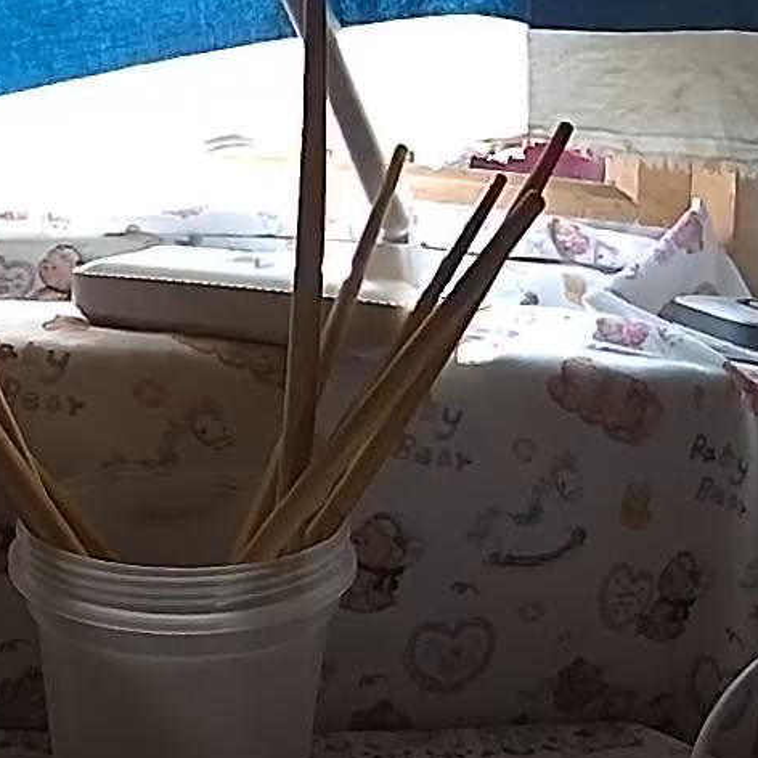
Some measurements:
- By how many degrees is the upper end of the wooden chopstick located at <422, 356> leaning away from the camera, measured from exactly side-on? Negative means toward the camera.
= -1
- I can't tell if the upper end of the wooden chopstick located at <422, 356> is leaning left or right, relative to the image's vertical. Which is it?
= Right.
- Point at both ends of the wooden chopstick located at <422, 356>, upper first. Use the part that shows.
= <579, 133> and <255, 576>
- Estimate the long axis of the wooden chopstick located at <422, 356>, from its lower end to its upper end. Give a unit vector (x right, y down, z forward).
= x=0.60, y=-0.80, z=-0.06
